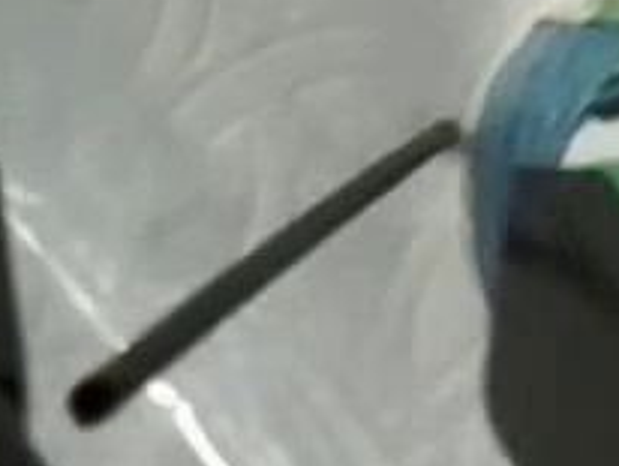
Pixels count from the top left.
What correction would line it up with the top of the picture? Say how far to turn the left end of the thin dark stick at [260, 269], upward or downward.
turn it upward by 38°
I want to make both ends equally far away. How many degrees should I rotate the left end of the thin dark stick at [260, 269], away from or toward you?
turn it away from me by 3°
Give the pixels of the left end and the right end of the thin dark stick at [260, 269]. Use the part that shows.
[70, 415] and [454, 120]
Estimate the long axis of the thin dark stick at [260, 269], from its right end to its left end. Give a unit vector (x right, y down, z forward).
x=-0.78, y=0.62, z=-0.08
